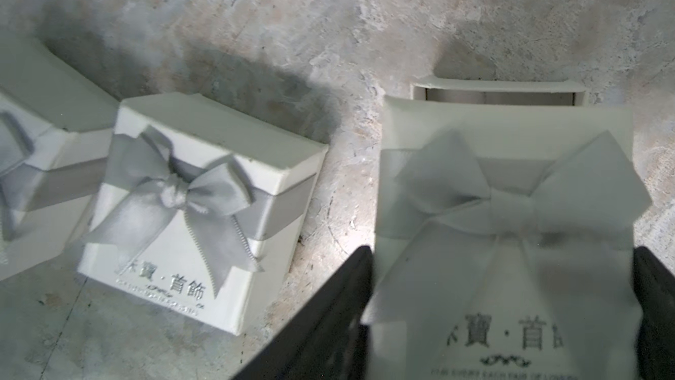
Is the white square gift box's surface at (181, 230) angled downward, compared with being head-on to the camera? Yes.
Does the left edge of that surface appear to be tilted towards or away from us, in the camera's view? Away from us.
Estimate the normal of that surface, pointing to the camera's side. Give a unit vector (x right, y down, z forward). x=-0.42, y=0.39, z=-0.82
